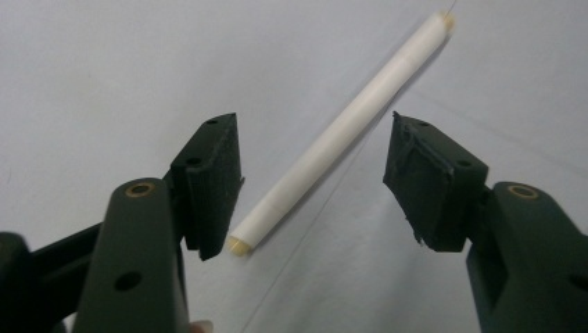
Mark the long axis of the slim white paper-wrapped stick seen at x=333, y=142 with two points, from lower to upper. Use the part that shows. x=233, y=252 and x=449, y=15
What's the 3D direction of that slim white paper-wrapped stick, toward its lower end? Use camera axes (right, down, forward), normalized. [-0.67, 0.74, 0.03]
